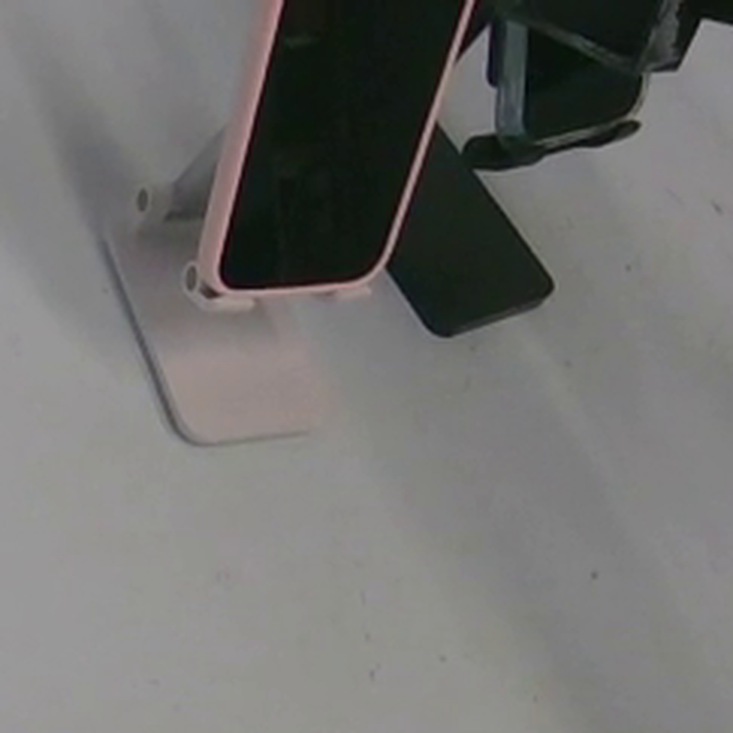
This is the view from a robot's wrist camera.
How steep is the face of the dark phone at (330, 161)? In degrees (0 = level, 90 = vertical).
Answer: 61 degrees
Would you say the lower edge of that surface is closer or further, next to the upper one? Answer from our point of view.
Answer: further
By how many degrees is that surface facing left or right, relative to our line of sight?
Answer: 36 degrees right
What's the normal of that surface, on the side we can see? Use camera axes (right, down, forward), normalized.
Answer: [0.57, 0.44, -0.69]
